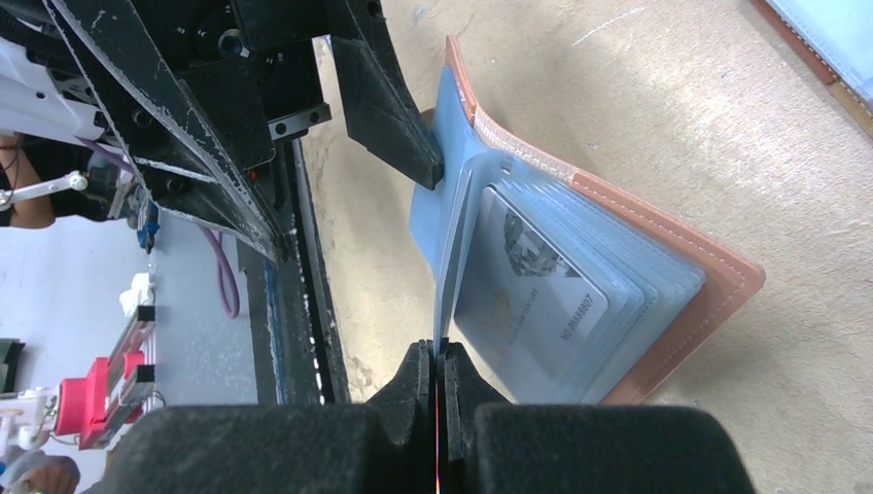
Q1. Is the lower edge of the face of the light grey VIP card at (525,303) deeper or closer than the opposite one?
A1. deeper

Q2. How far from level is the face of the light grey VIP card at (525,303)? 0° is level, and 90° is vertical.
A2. 26 degrees

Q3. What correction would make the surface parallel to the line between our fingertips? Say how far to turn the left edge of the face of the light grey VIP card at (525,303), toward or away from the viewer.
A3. turn it 50 degrees toward the viewer

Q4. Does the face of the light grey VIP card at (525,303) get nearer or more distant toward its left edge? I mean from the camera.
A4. more distant

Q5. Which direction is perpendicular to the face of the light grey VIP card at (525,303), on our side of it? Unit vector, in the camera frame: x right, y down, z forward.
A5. (-0.77, 0.31, -0.56)

